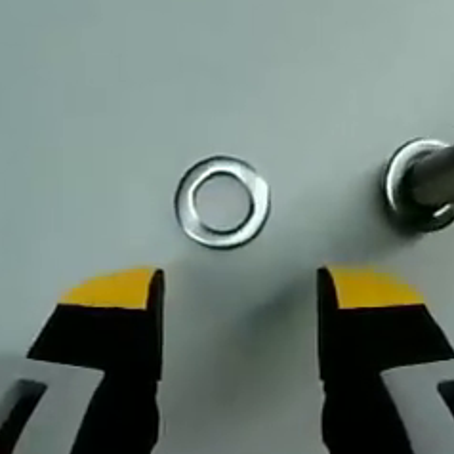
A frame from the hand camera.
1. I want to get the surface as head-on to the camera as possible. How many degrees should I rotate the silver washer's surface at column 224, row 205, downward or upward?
turn it 7 degrees down
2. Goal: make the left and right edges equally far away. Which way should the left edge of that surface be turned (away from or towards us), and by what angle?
turn it 1 degree towards us
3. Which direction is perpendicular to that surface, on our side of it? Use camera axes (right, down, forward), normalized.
[-0.01, -0.06, -1.00]
